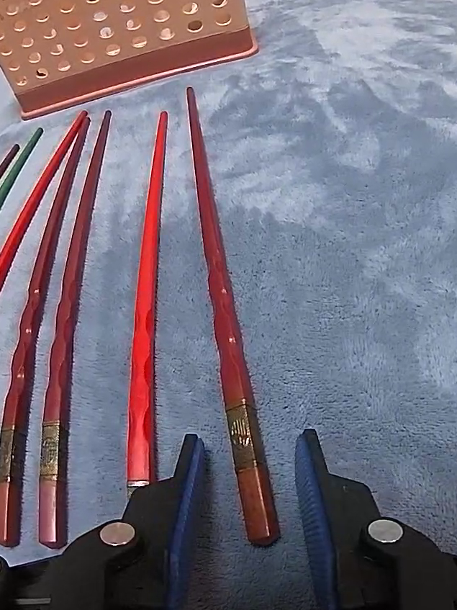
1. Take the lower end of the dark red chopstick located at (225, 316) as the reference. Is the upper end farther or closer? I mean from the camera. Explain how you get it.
Ends: upper (190, 87); lower (264, 546)
Axis, lower to upper (right, down, forward): (-0.13, -0.78, 0.61)
Result: farther
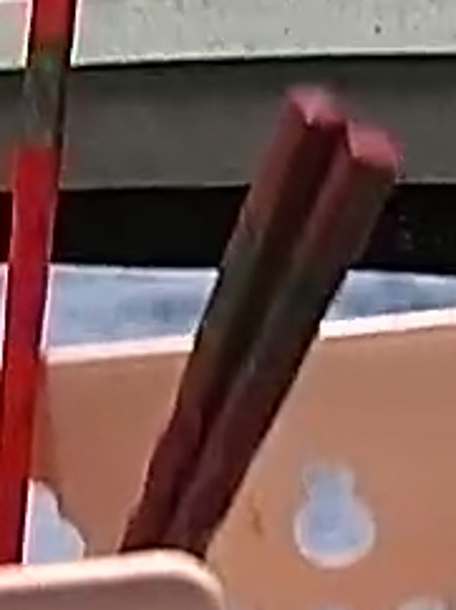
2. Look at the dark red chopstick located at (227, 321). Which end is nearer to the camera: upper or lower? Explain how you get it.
Ends: upper (322, 92); lower (134, 552)
Axis, lower to upper (right, down, forward): (0.31, -0.75, -0.58)
Result: upper
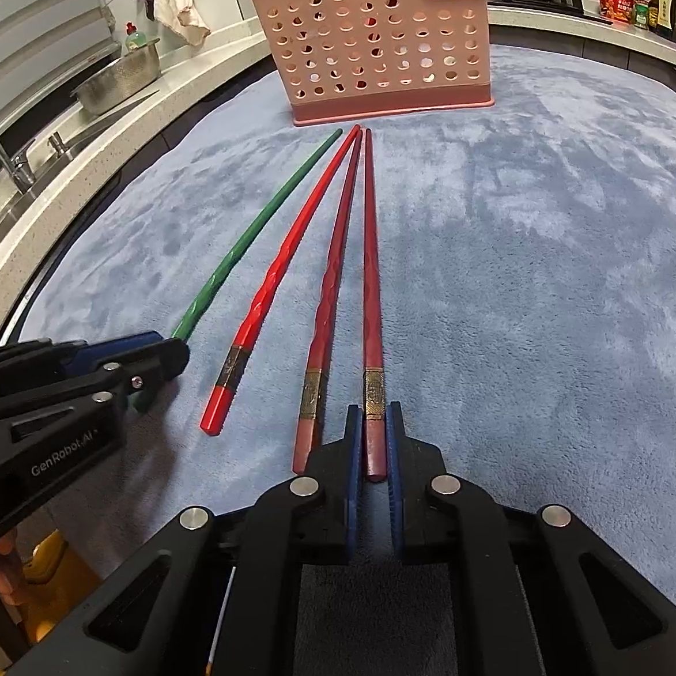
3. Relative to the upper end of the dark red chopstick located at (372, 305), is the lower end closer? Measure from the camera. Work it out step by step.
Ends: lower (376, 482); upper (368, 129)
Axis, upper to lower (right, down, forward): (-0.03, 0.84, -0.55)
Result: yes
